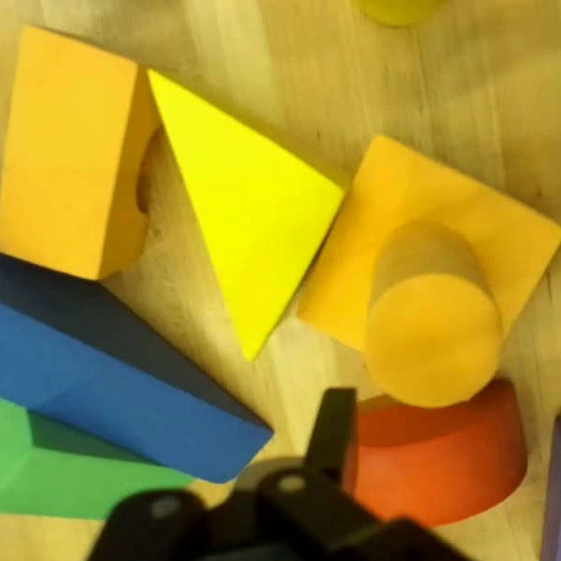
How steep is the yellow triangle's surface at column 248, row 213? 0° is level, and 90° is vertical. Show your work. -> Normal (right, down, forward): x=-0.26, y=0.23, z=-0.94
Up: x=-0.24, y=0.23, z=-0.94
Result: 1°
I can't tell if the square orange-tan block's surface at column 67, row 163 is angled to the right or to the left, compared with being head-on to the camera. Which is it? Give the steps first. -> Normal (right, down, forward): x=-0.21, y=0.24, z=-0.95
Result: left
